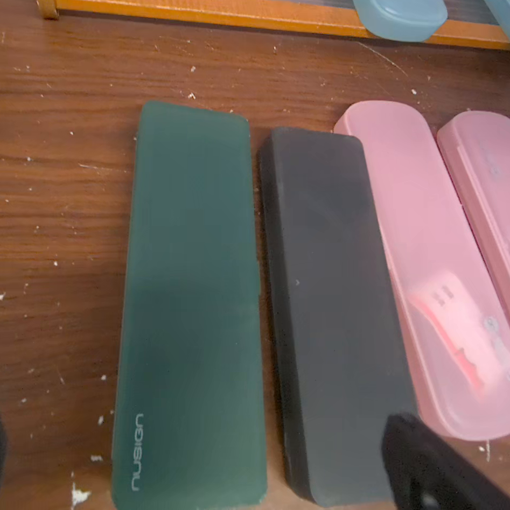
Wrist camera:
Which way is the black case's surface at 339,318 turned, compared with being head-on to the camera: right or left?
Right.
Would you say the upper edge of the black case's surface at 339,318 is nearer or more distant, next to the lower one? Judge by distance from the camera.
More distant.
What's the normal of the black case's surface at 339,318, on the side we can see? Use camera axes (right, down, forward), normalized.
x=0.35, y=-0.28, z=-0.90
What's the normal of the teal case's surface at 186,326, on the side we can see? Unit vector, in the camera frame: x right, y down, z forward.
x=0.35, y=-0.28, z=-0.90
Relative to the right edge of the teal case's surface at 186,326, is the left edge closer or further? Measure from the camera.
Closer.
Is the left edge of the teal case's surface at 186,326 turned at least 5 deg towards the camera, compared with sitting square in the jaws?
Yes.
